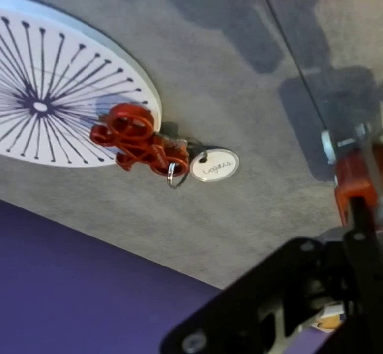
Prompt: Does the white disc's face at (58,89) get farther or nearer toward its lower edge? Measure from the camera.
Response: farther

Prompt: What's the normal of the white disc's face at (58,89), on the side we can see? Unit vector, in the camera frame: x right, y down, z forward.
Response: (-0.05, 0.84, -0.55)

